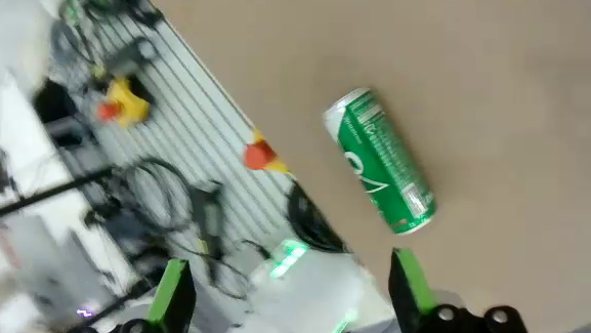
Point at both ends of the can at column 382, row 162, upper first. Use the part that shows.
column 342, row 97 and column 419, row 228
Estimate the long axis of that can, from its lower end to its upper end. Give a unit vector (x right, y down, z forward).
(-0.53, -0.84, -0.07)
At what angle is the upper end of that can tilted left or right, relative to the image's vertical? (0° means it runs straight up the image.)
Left by 31°.
